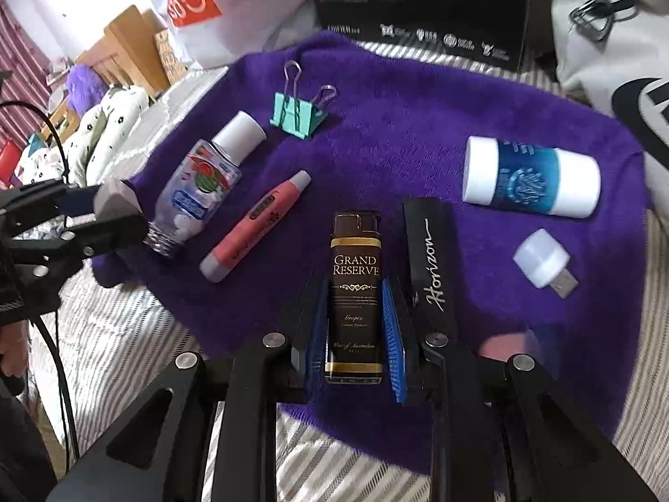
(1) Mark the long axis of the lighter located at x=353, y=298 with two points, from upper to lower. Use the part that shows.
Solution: x=356, y=210 and x=350, y=385
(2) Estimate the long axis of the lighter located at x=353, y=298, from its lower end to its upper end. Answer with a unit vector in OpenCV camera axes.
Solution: (0.07, -0.92, 0.39)
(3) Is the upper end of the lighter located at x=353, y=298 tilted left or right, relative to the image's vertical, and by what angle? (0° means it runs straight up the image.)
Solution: 2 degrees right
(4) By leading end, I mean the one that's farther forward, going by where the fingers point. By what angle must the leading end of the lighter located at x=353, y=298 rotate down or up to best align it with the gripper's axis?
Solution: turn it 44 degrees down
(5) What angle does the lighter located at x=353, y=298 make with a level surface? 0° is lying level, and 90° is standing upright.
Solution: 3 degrees
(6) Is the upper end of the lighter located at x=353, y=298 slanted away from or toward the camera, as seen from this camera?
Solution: away from the camera
